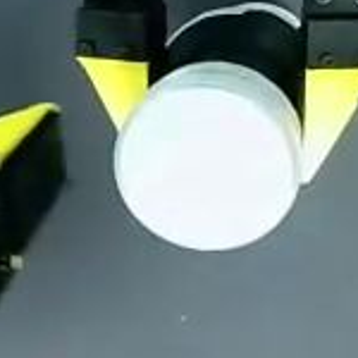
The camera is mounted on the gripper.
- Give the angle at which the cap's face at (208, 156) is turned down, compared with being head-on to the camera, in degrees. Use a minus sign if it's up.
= 14
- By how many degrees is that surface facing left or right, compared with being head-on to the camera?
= 7 degrees left
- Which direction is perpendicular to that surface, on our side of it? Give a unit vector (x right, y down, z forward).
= [-0.18, 0.29, -0.94]
